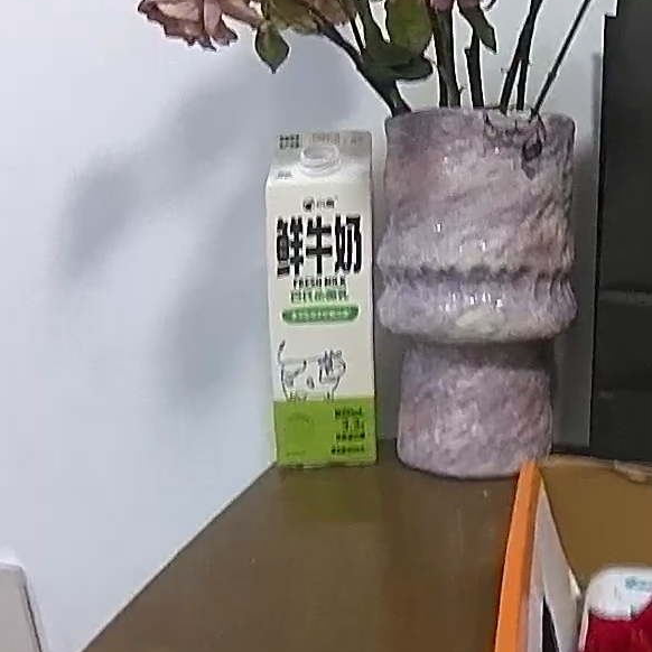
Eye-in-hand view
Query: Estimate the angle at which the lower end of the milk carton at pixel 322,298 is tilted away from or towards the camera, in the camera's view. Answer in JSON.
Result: {"direction": "away", "degrees": 5}
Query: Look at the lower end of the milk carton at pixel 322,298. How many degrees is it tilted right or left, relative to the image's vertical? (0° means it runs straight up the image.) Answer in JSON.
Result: {"direction": "none", "degrees": 0}
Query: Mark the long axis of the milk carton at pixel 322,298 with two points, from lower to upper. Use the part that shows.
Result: 325,465 and 325,132
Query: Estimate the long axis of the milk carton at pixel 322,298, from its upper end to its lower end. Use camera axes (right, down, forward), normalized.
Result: (0.02, 0.99, 0.12)
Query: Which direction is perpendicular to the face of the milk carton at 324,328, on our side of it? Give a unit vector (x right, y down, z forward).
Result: (-0.08, 0.13, -0.99)
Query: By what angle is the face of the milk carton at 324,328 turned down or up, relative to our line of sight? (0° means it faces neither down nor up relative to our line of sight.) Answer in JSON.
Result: {"direction": "down", "degrees": 8}
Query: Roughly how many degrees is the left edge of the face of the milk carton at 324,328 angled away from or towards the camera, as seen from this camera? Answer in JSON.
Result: {"direction": "away", "degrees": 4}
